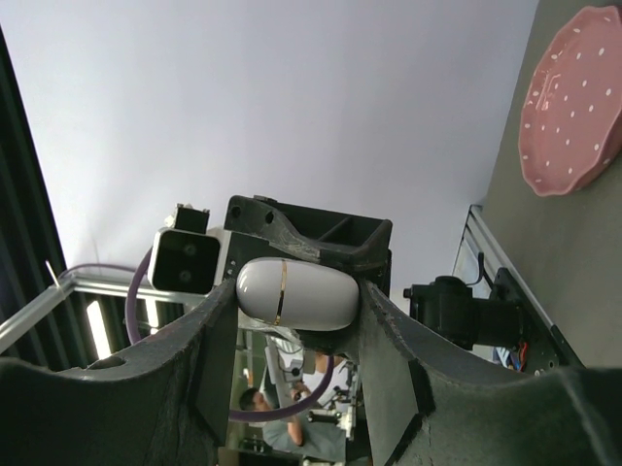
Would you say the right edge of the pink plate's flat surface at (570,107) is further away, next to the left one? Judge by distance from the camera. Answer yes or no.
no
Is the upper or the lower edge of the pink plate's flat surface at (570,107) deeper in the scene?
the upper edge
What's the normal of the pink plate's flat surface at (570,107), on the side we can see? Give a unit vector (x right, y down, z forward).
(-1.00, -0.07, 0.07)
